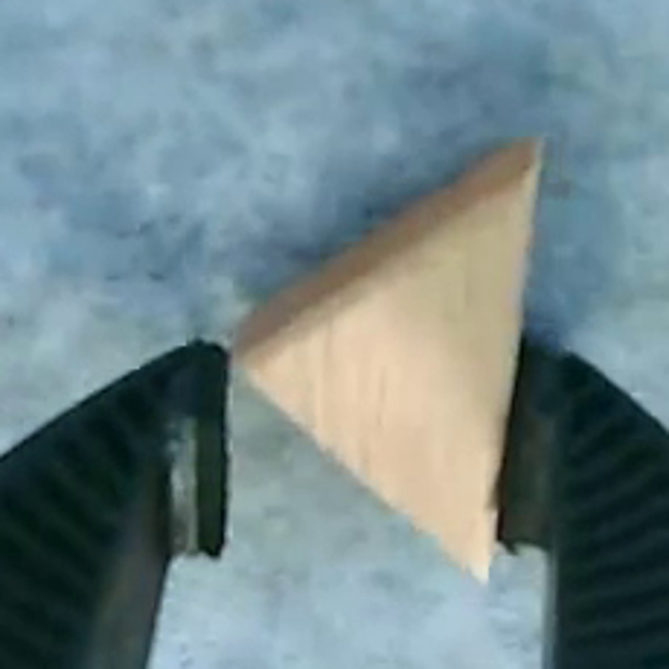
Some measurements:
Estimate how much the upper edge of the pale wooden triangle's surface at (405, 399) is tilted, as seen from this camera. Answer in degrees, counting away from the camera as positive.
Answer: -45
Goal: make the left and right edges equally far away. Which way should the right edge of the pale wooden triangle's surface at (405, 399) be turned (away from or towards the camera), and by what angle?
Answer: turn it 5° towards the camera
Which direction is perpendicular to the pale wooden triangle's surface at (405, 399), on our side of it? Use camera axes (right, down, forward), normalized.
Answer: (0.03, 0.67, -0.74)
